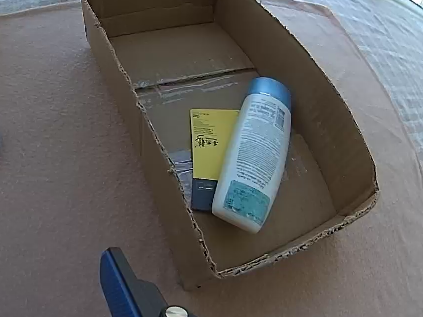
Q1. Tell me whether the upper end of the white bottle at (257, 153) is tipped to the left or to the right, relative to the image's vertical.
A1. right

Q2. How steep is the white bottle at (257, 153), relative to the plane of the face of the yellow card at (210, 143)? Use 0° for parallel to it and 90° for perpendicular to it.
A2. 1 degree

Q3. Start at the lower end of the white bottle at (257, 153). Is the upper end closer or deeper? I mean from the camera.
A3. deeper

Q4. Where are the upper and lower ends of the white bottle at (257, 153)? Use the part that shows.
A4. (270, 77) and (235, 226)

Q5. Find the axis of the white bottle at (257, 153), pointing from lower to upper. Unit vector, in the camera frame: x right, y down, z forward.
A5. x=0.30, y=-0.74, z=0.60

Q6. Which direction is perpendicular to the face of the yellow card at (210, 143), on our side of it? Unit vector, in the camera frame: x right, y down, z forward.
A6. x=0.23, y=-0.57, z=-0.78

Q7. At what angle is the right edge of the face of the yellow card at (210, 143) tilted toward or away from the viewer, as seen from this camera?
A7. away by 16 degrees

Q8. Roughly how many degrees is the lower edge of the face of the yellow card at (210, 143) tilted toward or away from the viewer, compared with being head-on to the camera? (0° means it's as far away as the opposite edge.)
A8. toward by 39 degrees

